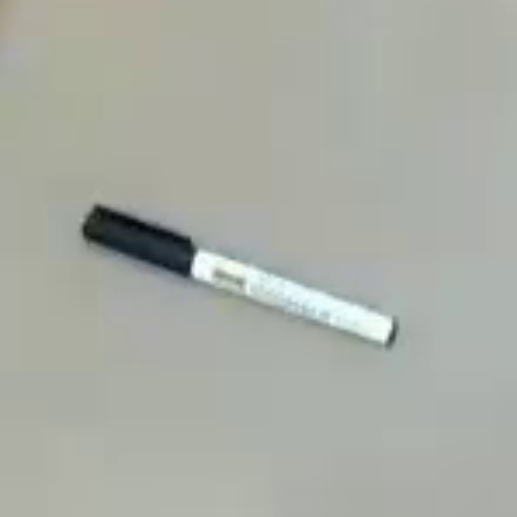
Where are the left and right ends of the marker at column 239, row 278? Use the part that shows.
column 82, row 220 and column 395, row 336
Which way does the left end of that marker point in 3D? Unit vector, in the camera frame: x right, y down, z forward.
x=-0.93, y=-0.34, z=0.11
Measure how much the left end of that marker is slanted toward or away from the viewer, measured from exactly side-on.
away by 7°
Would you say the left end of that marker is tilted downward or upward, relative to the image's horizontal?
up
